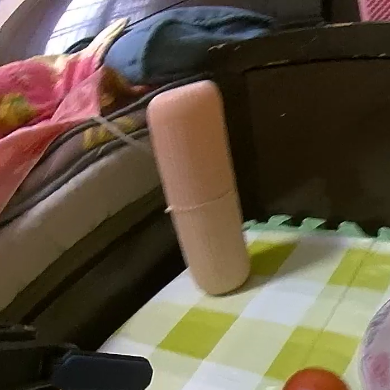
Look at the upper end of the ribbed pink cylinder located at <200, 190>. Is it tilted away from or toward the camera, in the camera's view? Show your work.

Ends: upper <180, 86>; lower <228, 293>
Axis, lower to upper (right, down, forward): x=-0.26, y=-0.91, z=-0.32
Result: toward

